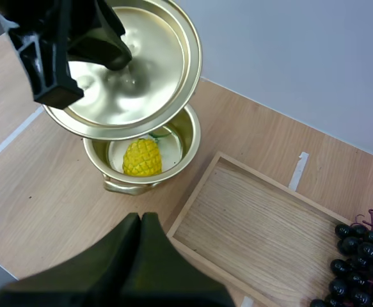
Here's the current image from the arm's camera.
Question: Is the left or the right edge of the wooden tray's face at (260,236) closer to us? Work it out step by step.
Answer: Normal (right, down, forward): (0.08, -0.47, -0.88)
Result: left

